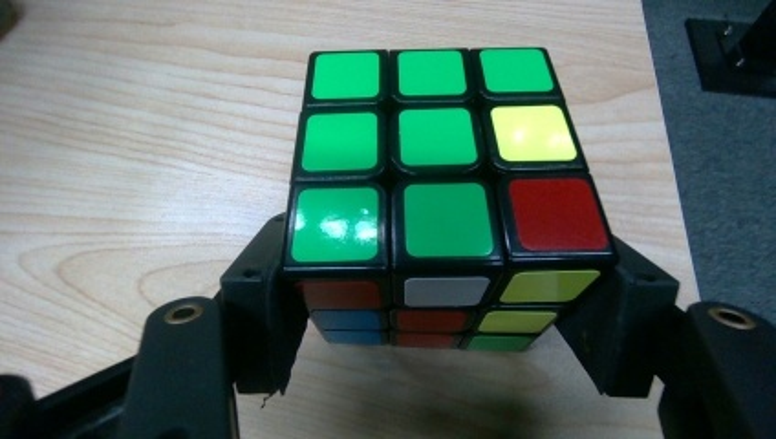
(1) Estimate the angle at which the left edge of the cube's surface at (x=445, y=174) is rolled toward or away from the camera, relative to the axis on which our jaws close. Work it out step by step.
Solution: Normal (right, down, forward): (-0.05, -0.42, -0.91)
Line between the fingertips: (1.00, 0.01, 0.01)
Result: away from the camera by 3 degrees
